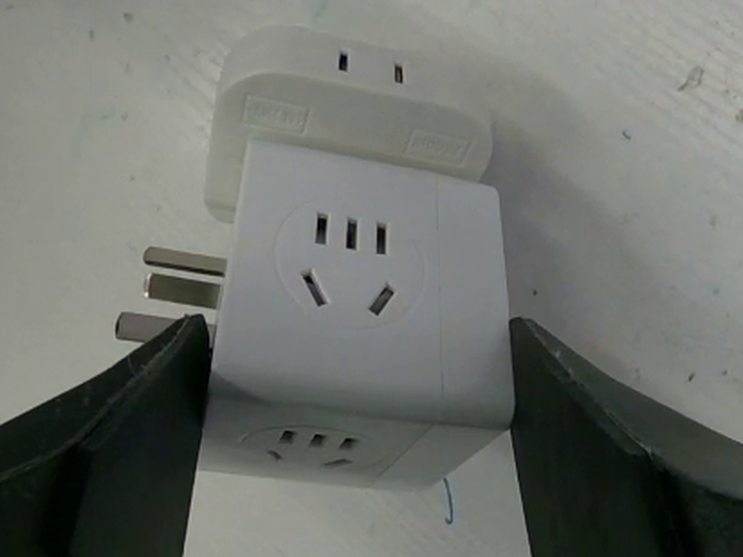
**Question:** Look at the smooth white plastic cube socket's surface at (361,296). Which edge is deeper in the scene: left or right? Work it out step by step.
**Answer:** Normal (right, down, forward): x=0.26, y=-0.45, z=-0.85
Result: right

